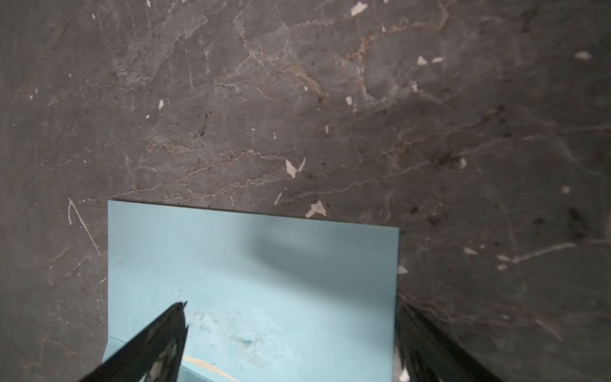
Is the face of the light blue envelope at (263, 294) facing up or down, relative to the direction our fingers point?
Up.
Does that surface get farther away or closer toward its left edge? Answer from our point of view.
Farther away.
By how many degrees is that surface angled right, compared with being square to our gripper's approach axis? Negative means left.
-26
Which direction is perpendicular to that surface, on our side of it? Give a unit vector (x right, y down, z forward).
(-0.34, 0.03, -0.94)
